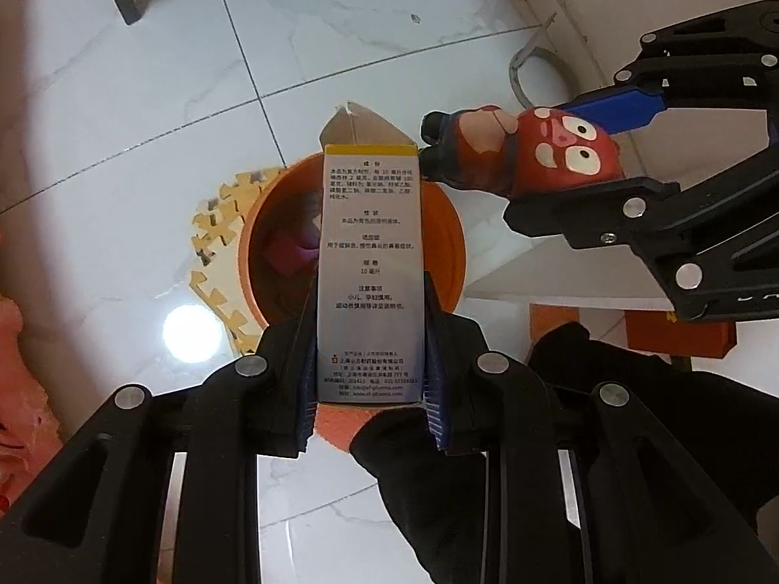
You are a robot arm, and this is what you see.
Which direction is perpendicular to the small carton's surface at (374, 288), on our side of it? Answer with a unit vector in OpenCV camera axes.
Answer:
x=0.05, y=-0.05, z=-1.00
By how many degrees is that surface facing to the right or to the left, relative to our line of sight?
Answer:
To the right by 1 degree
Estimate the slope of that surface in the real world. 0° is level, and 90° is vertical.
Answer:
14 degrees
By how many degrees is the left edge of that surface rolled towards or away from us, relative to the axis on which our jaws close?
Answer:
Away from us by 1 degree
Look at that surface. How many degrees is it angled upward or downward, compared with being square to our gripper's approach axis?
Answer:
Upward by 32 degrees
